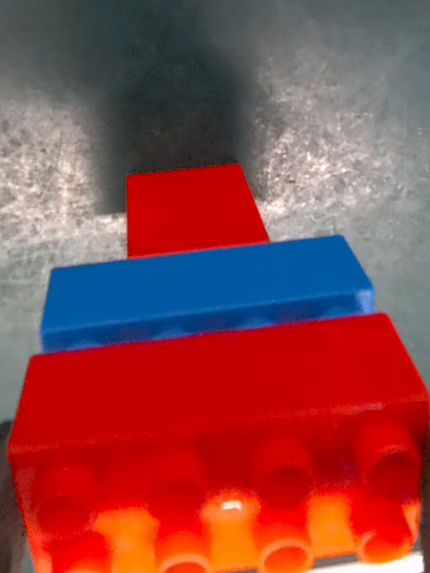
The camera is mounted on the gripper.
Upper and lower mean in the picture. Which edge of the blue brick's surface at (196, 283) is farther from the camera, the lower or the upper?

upper

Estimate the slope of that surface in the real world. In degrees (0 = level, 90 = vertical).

83 deg

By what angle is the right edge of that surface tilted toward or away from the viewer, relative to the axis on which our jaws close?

0 deg

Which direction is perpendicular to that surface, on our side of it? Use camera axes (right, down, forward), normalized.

[-0.01, -0.74, -0.68]

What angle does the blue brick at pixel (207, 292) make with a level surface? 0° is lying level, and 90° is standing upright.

2 deg

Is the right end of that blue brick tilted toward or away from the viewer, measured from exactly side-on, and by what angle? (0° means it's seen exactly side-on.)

7 deg away

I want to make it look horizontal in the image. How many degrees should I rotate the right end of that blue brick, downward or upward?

turn it 7 deg down

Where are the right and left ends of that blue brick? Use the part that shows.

(370, 270) and (40, 313)

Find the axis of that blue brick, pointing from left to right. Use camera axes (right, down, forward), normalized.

[0.99, -0.12, 0.12]

